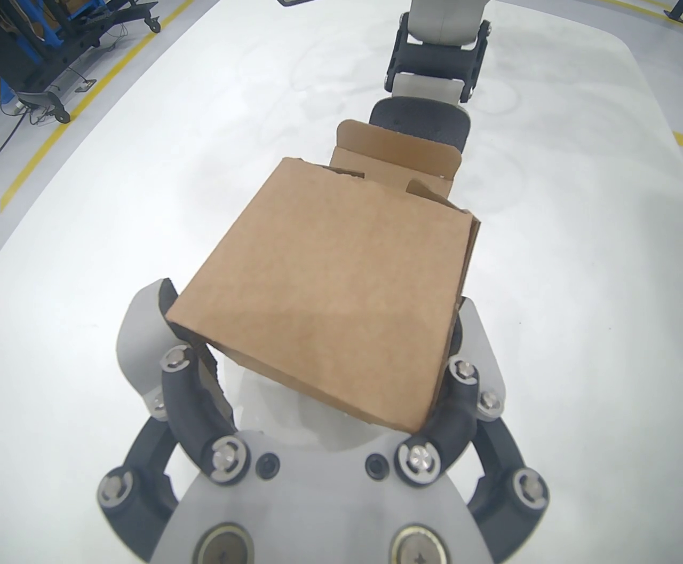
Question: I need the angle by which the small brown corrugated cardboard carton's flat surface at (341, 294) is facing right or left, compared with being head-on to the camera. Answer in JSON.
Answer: {"direction": "none", "degrees": 0}

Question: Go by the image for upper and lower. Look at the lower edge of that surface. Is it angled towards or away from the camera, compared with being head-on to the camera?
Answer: towards

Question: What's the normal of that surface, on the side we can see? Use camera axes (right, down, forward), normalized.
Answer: [0.00, -0.38, -0.93]

